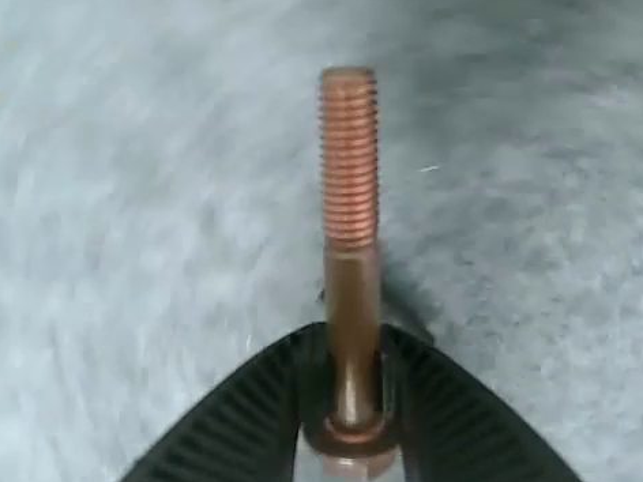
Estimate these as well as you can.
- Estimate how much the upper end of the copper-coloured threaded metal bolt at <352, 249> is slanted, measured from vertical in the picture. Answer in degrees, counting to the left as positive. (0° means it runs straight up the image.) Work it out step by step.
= Ends: upper <349, 68>; lower <354, 432>
Result: 1
